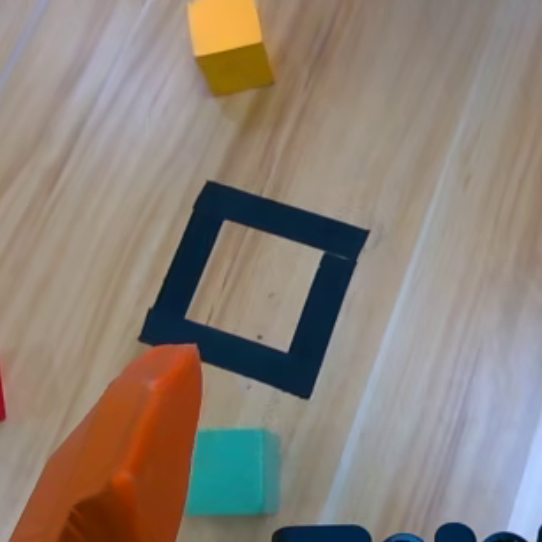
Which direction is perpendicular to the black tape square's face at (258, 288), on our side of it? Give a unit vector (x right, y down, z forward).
x=-0.19, y=-0.32, z=-0.93
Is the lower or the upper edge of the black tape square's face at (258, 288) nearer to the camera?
the lower edge
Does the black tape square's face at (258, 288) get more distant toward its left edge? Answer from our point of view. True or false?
true
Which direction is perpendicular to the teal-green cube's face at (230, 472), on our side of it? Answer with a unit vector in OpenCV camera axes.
x=-0.19, y=-0.31, z=-0.93
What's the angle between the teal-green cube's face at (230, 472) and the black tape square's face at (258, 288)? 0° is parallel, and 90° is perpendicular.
0°
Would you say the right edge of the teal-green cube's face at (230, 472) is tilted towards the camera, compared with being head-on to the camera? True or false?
true
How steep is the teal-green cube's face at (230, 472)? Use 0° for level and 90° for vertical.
0°
